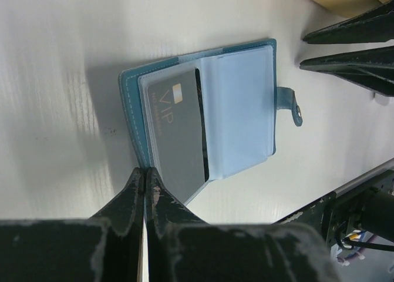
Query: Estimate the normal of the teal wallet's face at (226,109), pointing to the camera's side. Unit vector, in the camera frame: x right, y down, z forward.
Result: [0.63, 0.21, -0.75]
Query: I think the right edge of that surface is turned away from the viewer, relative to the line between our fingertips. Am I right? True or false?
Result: true
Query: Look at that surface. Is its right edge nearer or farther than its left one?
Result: farther
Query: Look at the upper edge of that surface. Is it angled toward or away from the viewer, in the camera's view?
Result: toward
